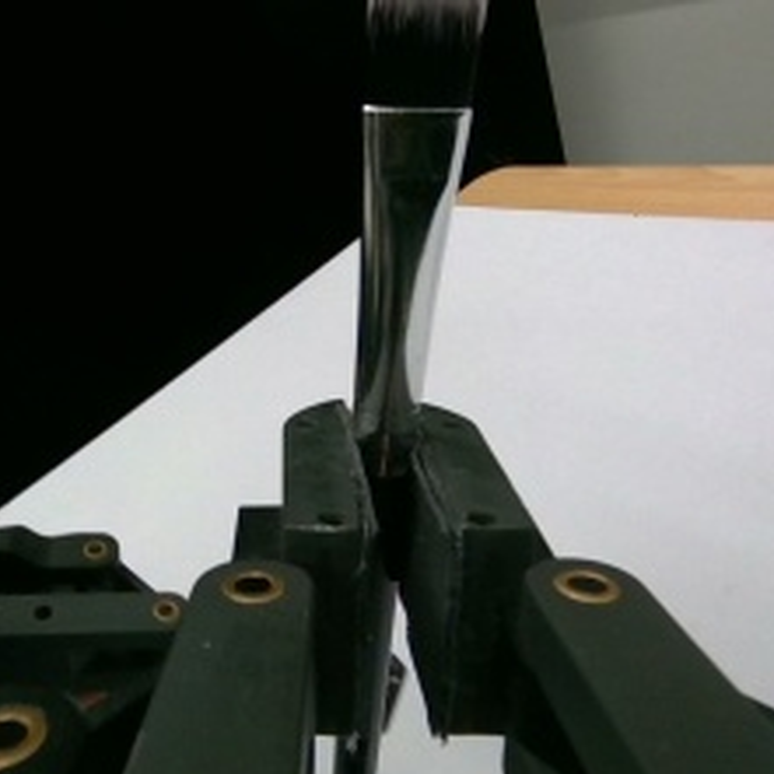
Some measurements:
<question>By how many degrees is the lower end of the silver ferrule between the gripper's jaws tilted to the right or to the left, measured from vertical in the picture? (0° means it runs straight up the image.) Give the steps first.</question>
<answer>Ends: lower <383, 475>; upper <418, 107>
Result: 5° left</answer>
